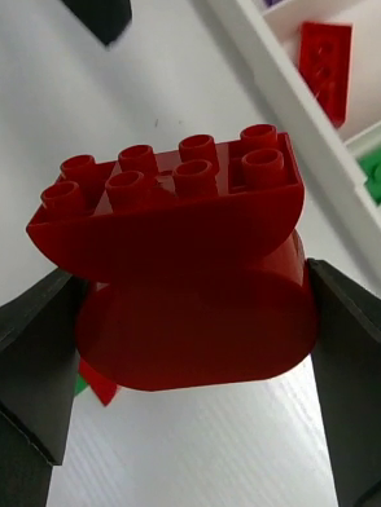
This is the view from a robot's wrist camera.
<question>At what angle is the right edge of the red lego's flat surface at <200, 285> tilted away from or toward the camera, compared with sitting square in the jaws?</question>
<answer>Toward the camera by 2 degrees</answer>
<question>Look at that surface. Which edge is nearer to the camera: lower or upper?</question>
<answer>The upper edge</answer>
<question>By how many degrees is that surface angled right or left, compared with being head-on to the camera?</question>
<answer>Left by 3 degrees</answer>
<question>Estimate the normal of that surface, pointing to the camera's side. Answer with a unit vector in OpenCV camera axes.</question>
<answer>[-0.05, 0.57, -0.82]</answer>
